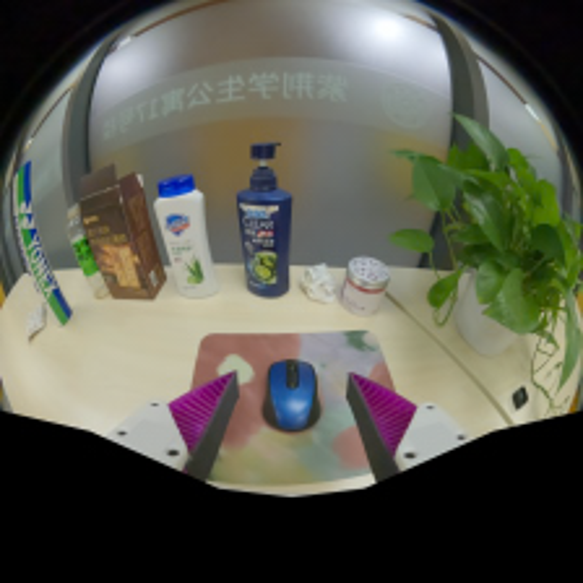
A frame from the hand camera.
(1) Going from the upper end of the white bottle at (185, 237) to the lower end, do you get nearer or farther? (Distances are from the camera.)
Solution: Farther.
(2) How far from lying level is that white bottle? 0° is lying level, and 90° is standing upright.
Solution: 88 degrees.
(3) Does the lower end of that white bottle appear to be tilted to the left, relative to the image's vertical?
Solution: No.
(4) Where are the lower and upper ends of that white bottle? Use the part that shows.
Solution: (200, 298) and (174, 177)
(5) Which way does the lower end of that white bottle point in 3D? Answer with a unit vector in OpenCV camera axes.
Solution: x=-0.02, y=0.78, z=0.63
